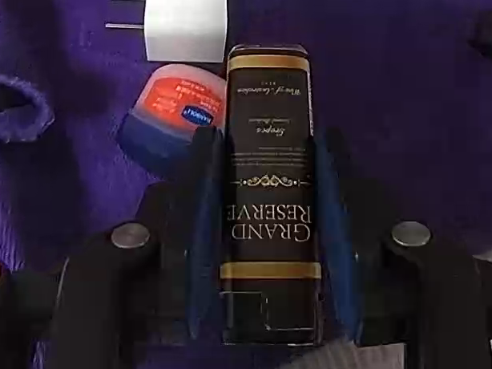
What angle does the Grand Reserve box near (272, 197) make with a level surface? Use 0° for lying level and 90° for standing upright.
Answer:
1°
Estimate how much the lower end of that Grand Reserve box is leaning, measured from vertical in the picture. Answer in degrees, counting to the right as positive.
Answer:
1
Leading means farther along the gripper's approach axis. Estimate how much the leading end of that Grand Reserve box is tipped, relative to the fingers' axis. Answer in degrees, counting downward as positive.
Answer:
-40
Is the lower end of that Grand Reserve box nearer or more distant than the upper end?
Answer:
nearer
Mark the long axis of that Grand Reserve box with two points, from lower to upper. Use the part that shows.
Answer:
(274, 347) and (271, 46)
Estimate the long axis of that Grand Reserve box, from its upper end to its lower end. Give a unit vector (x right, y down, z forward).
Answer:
[-0.01, 0.97, -0.26]
